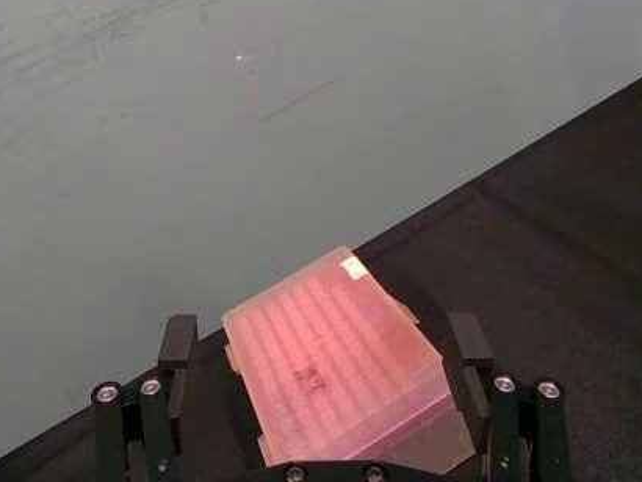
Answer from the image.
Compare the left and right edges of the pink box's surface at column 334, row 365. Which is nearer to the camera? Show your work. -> Normal (right, down, forward): [-0.32, -0.78, -0.53]
Result: the right edge
